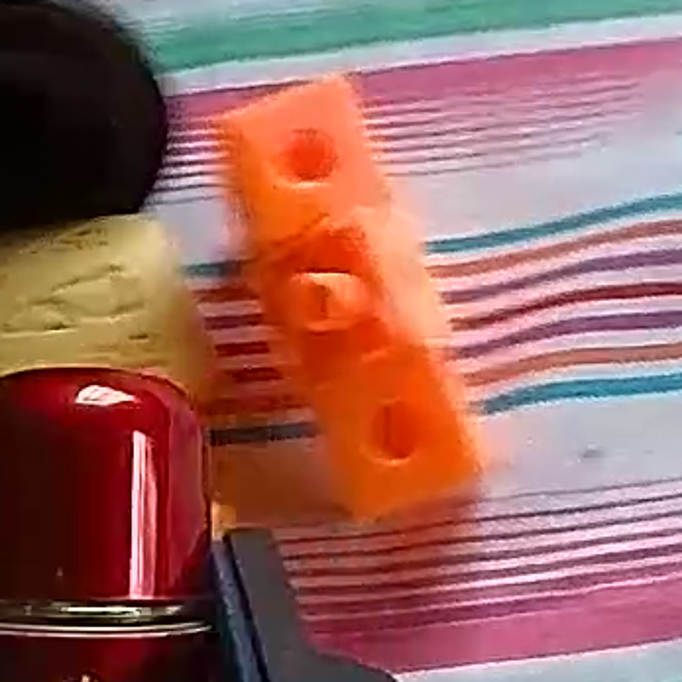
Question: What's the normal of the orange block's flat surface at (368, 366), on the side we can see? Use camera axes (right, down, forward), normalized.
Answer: [-0.09, -0.01, -1.00]

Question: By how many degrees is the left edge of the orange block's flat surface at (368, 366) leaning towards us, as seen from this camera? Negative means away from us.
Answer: -4

